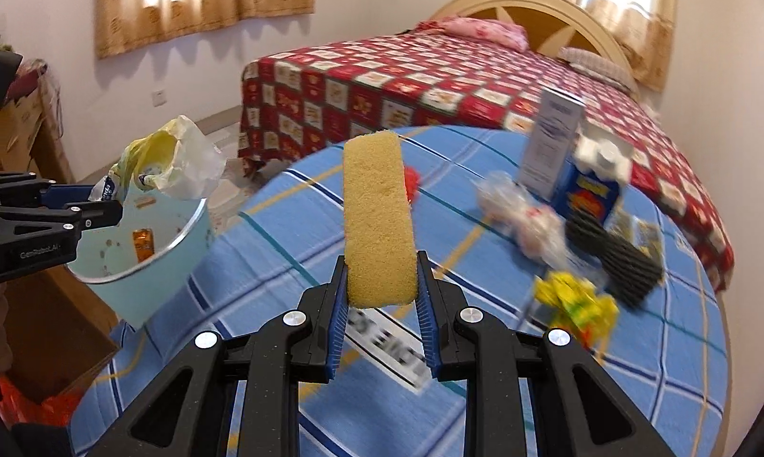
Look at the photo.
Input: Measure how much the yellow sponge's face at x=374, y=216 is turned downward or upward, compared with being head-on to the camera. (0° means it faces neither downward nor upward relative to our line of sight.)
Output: Up by 28°
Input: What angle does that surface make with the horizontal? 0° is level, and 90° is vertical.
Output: 22°
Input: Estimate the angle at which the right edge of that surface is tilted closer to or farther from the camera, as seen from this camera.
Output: Closer by 6°
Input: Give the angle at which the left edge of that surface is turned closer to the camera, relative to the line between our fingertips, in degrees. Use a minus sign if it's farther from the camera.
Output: -5
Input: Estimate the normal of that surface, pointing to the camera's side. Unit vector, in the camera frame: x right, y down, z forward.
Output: (-0.07, -0.43, -0.90)
